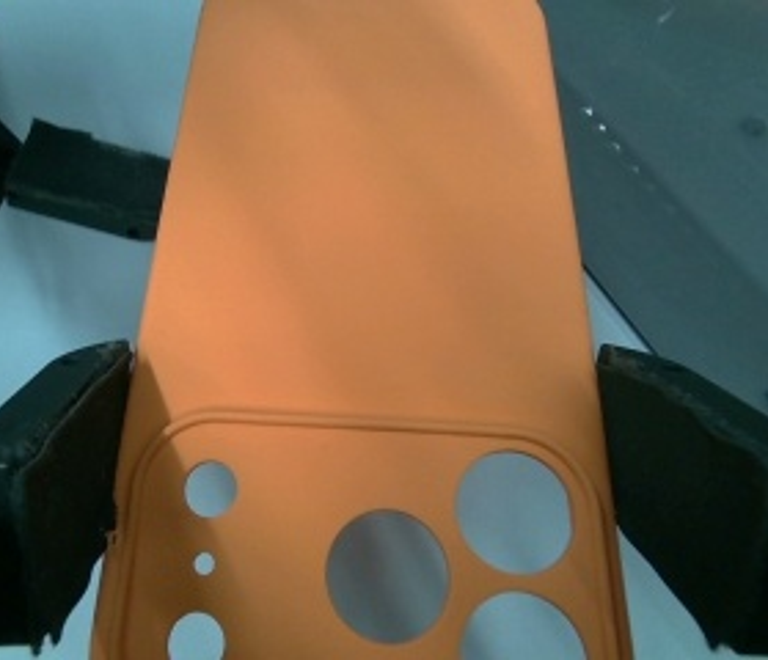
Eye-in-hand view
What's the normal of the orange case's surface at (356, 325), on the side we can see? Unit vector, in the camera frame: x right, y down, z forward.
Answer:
(0.10, -0.39, -0.92)
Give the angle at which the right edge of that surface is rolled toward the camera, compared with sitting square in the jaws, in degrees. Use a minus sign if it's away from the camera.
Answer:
2
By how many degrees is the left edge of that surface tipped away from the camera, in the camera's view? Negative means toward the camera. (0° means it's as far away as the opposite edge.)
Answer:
-4
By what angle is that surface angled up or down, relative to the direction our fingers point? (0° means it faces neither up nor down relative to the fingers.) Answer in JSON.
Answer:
{"direction": "up", "degrees": 41}
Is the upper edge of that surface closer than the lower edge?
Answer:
no
